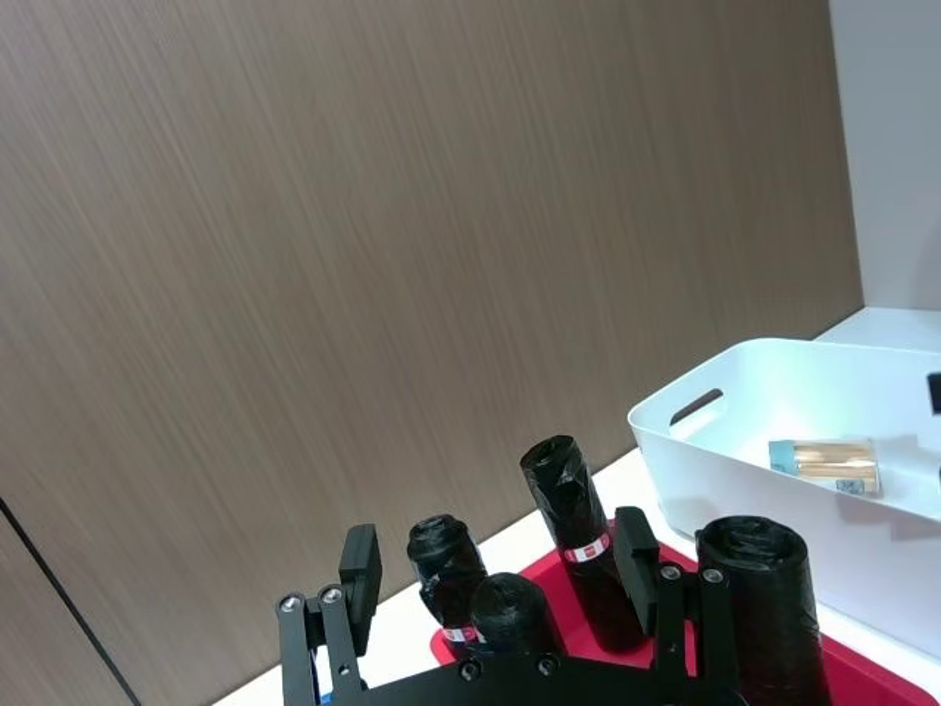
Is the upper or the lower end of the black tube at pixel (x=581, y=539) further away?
the lower end
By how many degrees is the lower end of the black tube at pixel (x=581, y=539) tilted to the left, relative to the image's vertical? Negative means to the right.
-20
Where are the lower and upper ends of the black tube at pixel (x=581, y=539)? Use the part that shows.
(x=623, y=652) and (x=545, y=440)
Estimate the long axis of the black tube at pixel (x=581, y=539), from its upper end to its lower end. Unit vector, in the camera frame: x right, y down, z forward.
x=0.35, y=0.92, z=0.17
